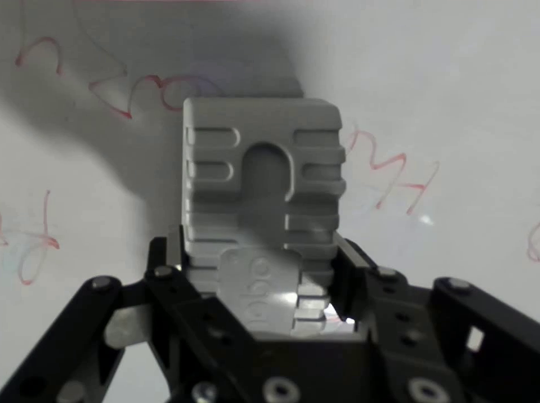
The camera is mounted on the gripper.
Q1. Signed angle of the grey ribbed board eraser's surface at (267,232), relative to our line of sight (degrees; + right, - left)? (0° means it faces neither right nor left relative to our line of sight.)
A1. 14

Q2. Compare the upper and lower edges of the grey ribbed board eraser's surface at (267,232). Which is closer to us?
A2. the upper edge

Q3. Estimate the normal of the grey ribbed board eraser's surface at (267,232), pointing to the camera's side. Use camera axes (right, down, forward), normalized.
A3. (0.25, 0.16, -0.95)

